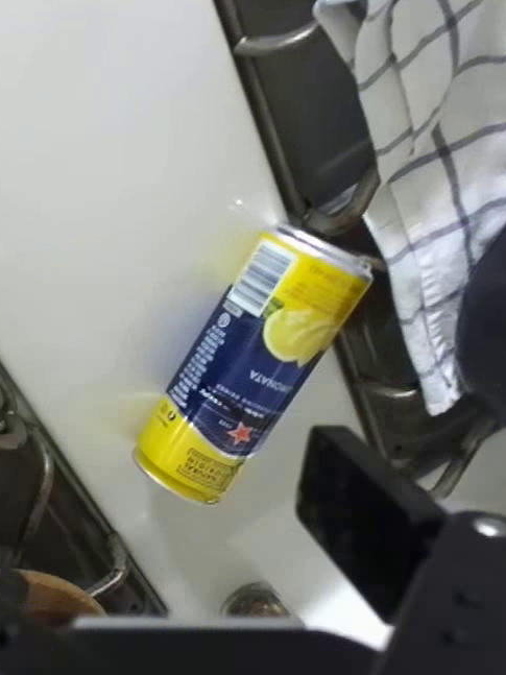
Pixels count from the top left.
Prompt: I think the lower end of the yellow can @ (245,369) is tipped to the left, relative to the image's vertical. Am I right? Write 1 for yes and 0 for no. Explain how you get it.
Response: Ends: lower (166,490); upper (330,240)
Result: 1

